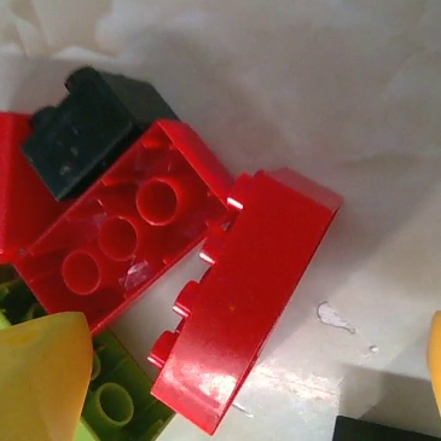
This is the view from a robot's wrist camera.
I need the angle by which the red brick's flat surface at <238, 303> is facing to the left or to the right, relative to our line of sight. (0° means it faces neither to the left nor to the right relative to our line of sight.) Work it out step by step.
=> Normal (right, down, forward): x=-0.33, y=0.13, z=-0.94
Result: 18 degrees left
